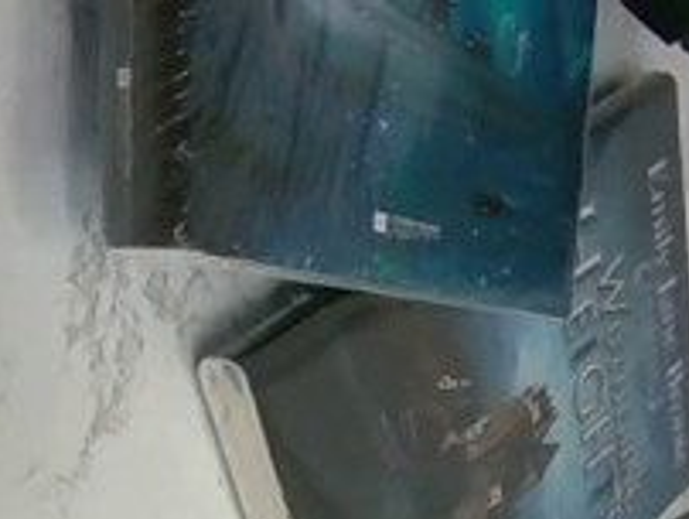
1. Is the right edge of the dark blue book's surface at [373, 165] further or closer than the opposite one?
further
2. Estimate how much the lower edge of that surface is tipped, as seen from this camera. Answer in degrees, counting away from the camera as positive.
2
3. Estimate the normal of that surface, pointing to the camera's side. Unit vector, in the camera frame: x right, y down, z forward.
[0.66, 0.07, -0.75]
